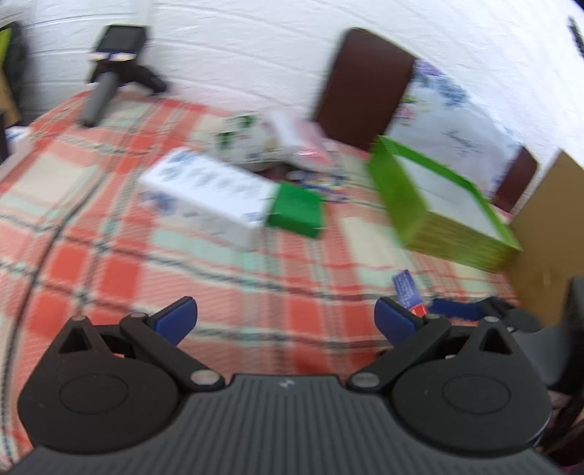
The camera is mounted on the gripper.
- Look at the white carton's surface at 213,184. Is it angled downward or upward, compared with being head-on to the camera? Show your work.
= Normal (right, down, forward): [0.37, -0.65, -0.66]
Result: upward
